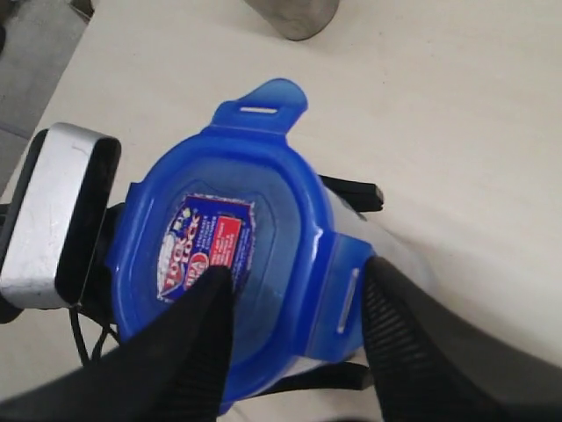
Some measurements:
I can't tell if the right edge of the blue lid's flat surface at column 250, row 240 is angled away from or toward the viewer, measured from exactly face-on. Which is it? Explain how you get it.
Normal (right, down, forward): (-0.49, -0.20, -0.85)
Result: Toward the viewer
